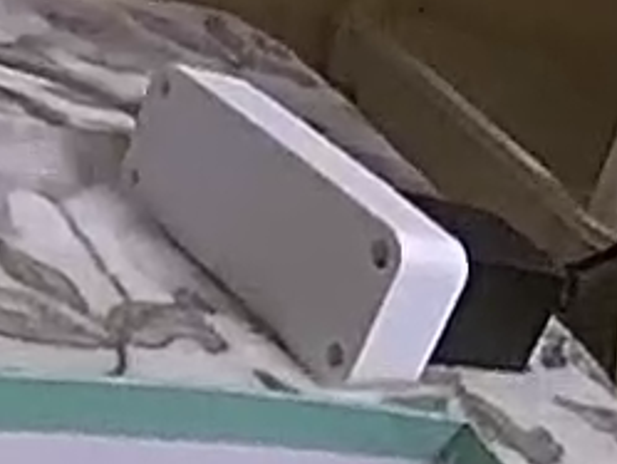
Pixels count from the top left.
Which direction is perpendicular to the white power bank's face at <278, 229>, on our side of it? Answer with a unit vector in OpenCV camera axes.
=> [-0.70, -0.09, -0.71]
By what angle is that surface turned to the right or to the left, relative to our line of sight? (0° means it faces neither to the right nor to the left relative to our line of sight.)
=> left by 45°
